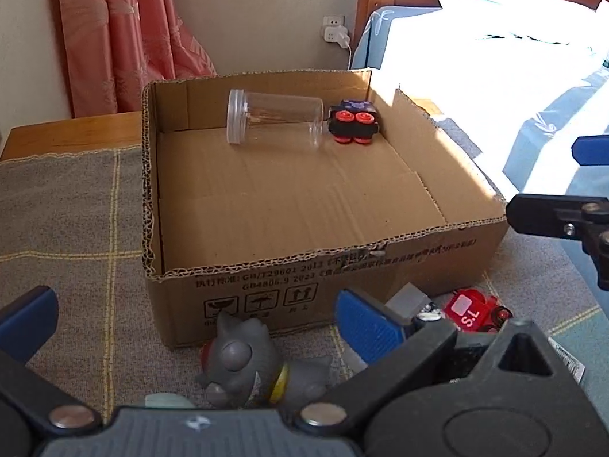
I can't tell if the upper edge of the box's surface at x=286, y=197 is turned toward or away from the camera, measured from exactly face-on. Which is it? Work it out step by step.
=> Normal (right, down, forward): x=0.13, y=-0.72, z=-0.68
Result: away
